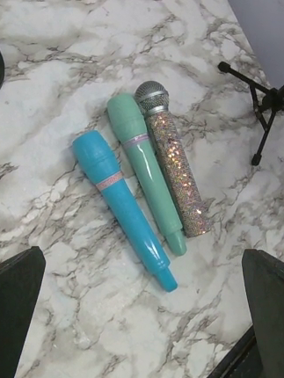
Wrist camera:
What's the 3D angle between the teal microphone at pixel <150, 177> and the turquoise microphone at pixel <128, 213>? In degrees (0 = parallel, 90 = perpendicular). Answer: 8°
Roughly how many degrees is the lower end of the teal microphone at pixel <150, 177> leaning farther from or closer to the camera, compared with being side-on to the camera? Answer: 0°
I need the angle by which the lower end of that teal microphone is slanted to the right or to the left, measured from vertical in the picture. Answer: 23° to the right
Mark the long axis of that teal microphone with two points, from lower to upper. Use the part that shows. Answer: <182, 254> and <116, 95>
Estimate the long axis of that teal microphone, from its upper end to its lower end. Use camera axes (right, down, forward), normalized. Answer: (0.39, 0.92, 0.02)
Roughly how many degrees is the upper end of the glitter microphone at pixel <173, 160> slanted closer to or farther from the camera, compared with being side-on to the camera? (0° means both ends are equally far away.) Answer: 4° farther from the camera
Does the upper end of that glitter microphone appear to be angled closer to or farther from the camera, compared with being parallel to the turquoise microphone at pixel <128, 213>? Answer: Farther from the camera
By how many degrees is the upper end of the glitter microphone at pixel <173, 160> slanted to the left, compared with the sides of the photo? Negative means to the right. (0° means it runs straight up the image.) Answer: 20
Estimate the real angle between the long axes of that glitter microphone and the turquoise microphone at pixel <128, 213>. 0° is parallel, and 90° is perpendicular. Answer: 12°
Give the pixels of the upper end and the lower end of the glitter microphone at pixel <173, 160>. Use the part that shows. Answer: <145, 82> and <200, 234>
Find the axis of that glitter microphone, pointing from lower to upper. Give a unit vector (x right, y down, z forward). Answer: (-0.34, -0.94, 0.03)
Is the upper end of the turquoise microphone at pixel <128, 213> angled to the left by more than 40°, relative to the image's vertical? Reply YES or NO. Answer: NO
